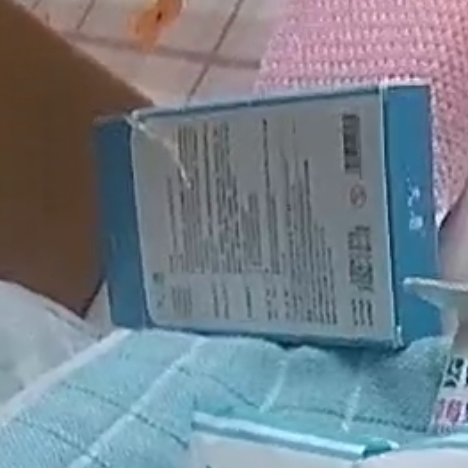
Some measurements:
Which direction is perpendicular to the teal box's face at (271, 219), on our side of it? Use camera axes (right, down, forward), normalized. (-0.74, 0.11, -0.66)
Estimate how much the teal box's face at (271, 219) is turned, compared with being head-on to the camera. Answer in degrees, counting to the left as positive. 47
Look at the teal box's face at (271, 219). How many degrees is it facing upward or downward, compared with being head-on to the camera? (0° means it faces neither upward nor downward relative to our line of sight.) 9 degrees down.
